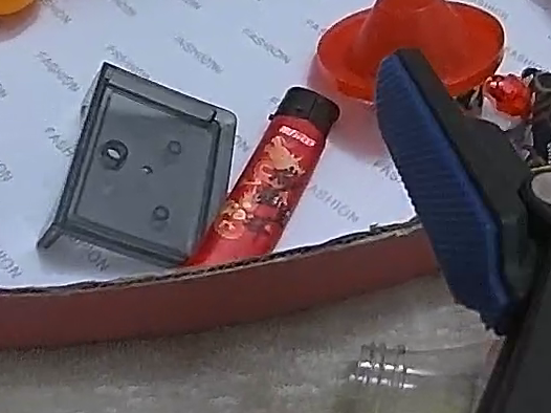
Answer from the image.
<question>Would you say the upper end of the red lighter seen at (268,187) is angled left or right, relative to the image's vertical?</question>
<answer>right</answer>
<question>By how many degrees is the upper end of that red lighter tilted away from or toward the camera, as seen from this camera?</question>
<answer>away by 34 degrees</answer>
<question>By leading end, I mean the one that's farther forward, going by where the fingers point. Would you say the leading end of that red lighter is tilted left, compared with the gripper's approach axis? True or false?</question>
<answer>false</answer>
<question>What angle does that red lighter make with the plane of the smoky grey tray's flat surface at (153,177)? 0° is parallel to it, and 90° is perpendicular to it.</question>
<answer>1 degree</answer>
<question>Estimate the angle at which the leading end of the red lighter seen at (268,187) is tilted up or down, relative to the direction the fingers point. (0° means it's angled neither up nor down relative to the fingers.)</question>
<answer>up by 14 degrees</answer>
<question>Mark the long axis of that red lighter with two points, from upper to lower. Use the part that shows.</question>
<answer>(317,92) and (215,280)</answer>
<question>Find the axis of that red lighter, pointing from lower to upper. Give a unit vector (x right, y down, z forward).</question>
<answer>(0.37, -0.76, 0.53)</answer>
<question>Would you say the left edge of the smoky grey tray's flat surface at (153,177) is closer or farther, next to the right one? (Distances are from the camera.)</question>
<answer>closer</answer>
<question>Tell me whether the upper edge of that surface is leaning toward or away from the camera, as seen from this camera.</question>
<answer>away</answer>
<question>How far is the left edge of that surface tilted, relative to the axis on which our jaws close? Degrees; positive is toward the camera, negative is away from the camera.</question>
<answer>23</answer>
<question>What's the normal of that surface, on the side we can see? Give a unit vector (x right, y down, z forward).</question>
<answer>(0.51, -0.33, -0.79)</answer>
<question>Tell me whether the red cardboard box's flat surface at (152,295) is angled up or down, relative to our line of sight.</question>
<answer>down</answer>
